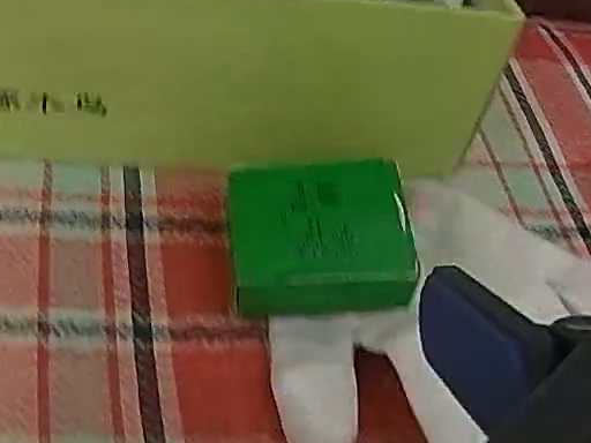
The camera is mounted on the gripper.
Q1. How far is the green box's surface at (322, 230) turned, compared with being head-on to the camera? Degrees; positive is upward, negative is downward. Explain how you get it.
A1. Normal (right, down, forward): x=0.05, y=-0.70, z=-0.71
Result: 44

